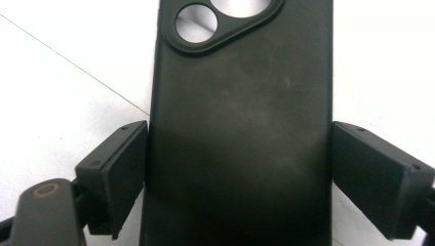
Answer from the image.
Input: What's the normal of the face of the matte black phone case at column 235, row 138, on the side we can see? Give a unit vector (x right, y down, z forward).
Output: (-0.02, -0.05, -1.00)
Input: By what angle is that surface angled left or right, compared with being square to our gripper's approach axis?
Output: left by 2 degrees
